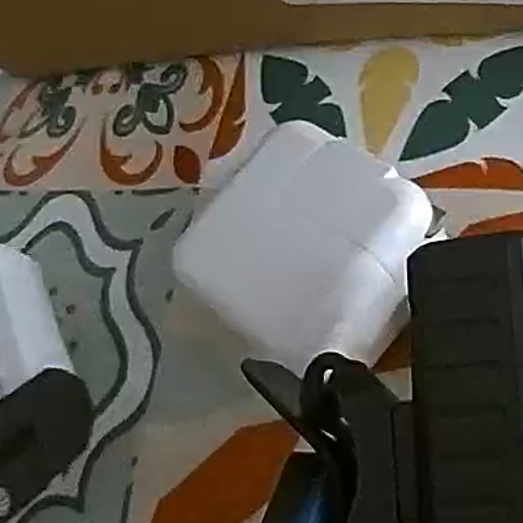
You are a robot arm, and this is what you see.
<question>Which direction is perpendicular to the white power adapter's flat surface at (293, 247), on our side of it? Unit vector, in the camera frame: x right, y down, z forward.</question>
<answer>[-0.42, -0.39, -0.82]</answer>
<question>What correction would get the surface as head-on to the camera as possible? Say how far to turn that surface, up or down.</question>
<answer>Turn it down by 26 degrees</answer>
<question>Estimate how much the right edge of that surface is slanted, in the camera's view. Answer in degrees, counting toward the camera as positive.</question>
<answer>25</answer>
